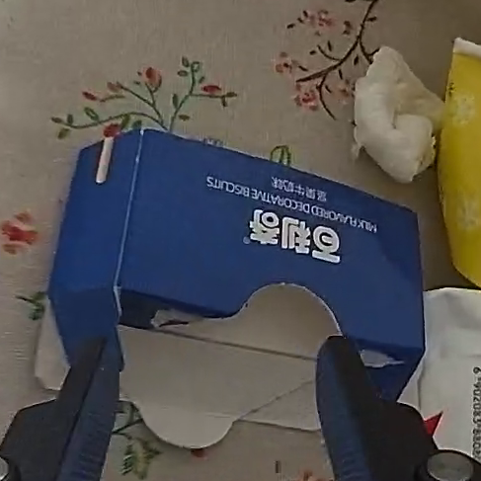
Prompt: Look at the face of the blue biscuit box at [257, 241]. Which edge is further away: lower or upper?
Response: upper

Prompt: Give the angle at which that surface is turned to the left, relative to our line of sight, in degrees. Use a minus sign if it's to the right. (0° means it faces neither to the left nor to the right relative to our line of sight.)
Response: -25

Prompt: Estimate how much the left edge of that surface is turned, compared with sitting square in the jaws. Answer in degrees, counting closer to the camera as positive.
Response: 19

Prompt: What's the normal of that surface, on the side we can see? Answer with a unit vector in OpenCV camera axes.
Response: [0.37, -0.37, -0.85]

